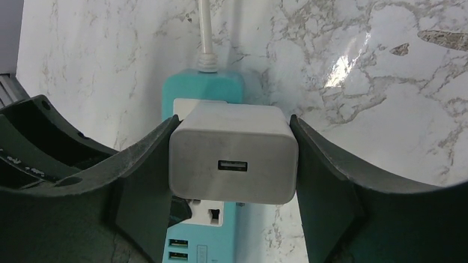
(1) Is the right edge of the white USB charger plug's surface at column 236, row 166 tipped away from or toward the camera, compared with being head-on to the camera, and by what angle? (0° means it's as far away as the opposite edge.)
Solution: toward by 4 degrees
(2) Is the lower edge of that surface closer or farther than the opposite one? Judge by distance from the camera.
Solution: farther
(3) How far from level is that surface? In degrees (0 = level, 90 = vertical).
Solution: 32 degrees
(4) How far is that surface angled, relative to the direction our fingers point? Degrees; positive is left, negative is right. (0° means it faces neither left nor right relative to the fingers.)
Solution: 5
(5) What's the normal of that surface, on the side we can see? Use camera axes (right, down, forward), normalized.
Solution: x=-0.07, y=0.23, z=-0.97
